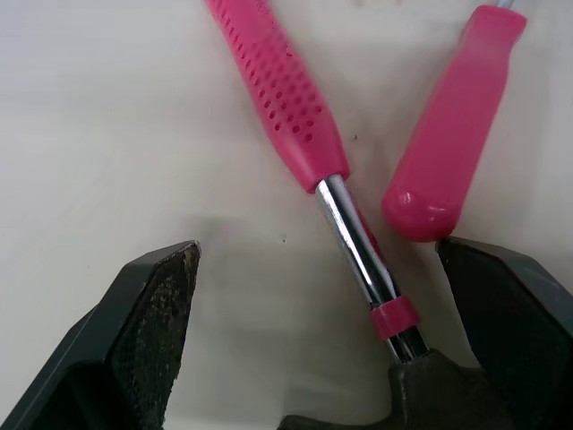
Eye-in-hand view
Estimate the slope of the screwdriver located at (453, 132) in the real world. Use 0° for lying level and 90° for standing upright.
3 deg.
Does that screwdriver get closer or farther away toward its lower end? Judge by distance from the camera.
Closer.
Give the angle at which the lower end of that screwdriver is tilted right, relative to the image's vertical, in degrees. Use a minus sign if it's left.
-24
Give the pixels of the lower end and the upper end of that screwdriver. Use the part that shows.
(407, 238) and (511, 0)
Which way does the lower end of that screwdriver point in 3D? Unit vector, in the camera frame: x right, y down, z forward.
[-0.47, 0.84, -0.26]
